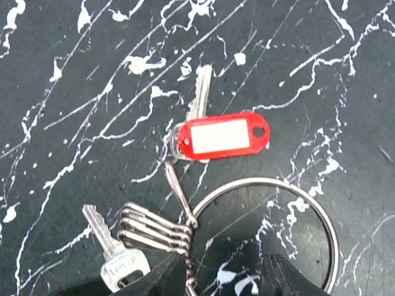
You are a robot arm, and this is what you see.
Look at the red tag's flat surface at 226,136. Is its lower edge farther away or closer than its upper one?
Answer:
closer
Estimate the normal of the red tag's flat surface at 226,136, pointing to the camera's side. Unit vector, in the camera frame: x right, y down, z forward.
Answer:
[-0.13, -0.20, -0.97]
